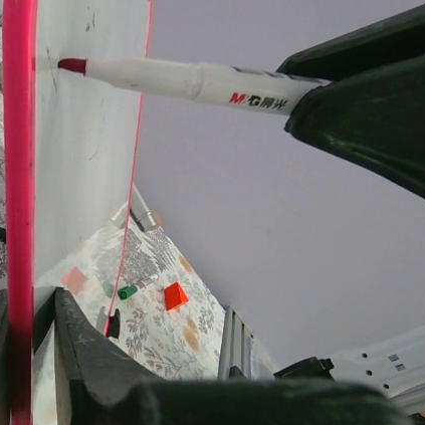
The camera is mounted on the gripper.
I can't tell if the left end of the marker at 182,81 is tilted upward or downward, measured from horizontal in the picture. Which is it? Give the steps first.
Ends: left 58,64; right 322,101
Result: Upward
